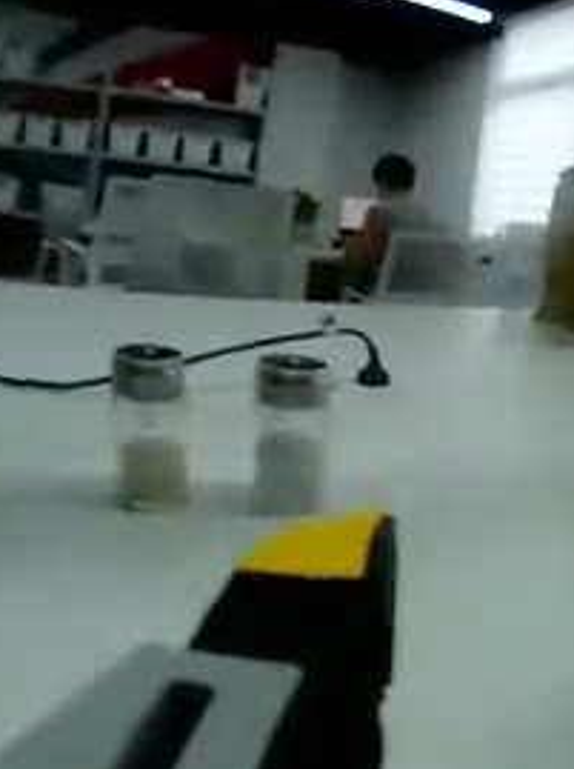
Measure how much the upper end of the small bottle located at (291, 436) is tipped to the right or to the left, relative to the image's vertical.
right by 1 deg

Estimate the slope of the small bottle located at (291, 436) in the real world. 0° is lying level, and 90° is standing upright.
87 deg

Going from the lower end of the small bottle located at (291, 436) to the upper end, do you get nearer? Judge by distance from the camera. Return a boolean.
true

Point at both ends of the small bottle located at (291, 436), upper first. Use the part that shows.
(294, 357) and (290, 514)

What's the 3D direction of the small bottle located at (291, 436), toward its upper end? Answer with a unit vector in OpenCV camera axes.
x=0.06, y=-0.94, z=-0.33

